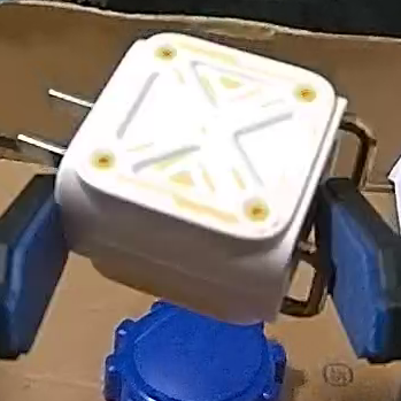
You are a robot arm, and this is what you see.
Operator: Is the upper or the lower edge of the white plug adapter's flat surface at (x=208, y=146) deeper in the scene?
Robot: upper
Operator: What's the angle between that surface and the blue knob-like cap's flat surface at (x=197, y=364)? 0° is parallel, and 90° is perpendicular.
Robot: 14°
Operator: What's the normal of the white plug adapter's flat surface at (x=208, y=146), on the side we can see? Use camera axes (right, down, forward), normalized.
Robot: [0.04, -0.55, -0.83]
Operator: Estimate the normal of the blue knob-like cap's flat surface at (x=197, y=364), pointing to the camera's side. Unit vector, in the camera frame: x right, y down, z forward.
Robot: [0.06, -0.73, -0.68]
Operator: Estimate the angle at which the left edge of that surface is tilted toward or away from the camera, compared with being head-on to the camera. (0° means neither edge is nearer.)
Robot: 4° toward
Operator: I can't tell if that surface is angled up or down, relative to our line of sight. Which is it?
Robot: up
